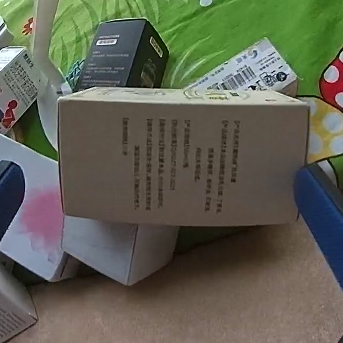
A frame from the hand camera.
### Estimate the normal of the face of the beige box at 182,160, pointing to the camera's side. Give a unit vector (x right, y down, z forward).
x=-0.05, y=0.31, z=-0.95

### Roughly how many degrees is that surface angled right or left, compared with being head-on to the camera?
1° left

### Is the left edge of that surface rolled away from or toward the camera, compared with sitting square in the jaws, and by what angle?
5° away

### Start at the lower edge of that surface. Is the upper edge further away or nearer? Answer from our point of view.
nearer

